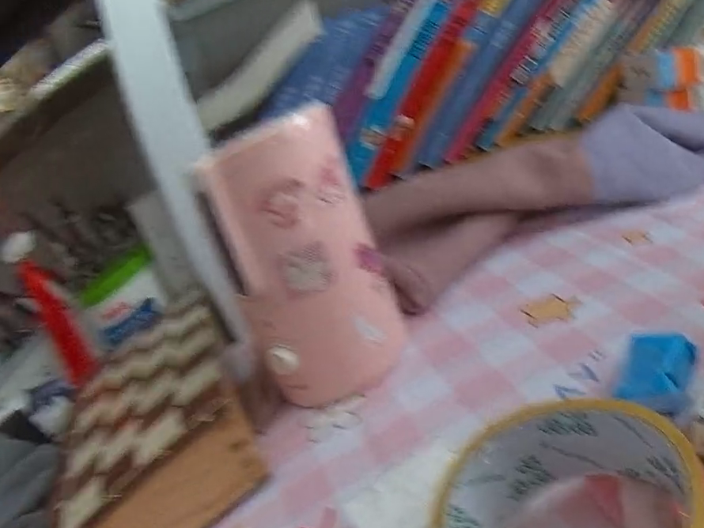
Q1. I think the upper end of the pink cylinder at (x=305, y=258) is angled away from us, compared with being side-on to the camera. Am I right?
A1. No

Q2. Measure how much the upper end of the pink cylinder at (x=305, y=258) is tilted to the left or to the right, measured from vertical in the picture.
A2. 18° left

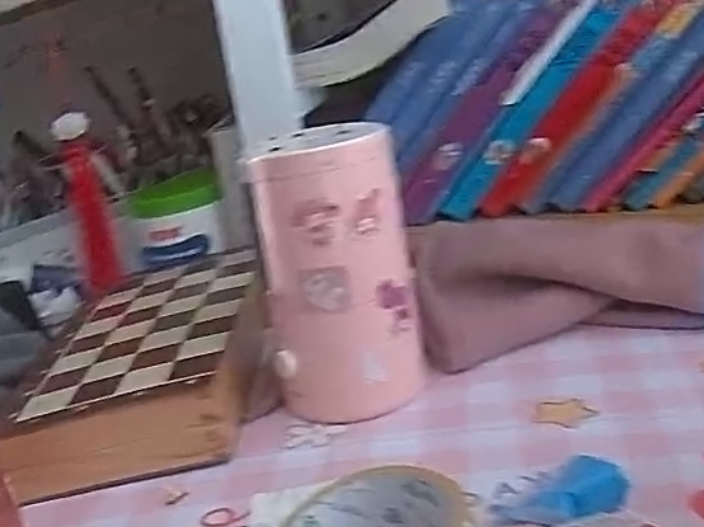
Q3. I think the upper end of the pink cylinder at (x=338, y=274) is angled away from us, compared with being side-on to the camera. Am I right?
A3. No

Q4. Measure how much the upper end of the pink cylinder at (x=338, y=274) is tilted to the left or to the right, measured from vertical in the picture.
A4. 8° left

